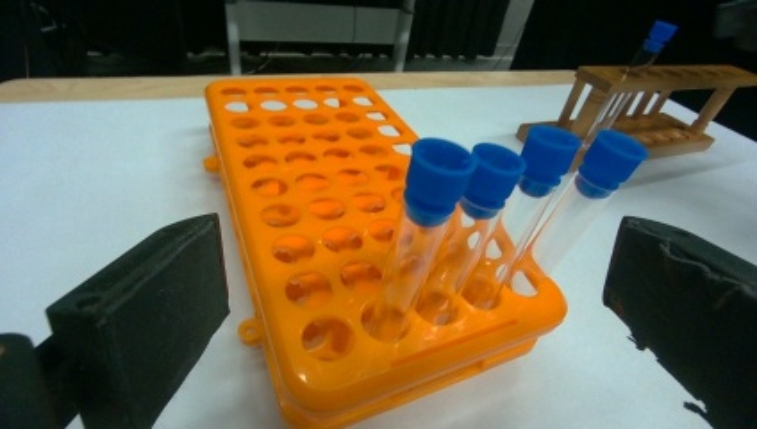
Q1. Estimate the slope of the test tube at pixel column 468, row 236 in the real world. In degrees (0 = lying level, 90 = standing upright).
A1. 85 deg

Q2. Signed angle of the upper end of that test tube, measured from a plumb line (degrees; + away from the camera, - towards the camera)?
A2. -5

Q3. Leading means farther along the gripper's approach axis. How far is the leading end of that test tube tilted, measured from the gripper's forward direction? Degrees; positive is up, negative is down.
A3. -62

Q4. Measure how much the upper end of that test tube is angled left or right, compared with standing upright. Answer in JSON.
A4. {"direction": "right", "degrees": 2}

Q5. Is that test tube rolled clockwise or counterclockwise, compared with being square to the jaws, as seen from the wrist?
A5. clockwise

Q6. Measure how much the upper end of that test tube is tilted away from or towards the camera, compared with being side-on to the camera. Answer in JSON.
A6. {"direction": "towards", "degrees": 46}

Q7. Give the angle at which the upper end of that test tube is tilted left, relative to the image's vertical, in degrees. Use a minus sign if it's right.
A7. -25

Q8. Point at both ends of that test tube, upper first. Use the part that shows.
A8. column 509, row 148 and column 428, row 321

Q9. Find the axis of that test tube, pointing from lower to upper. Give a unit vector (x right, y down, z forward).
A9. x=0.15, y=-0.70, z=-0.70

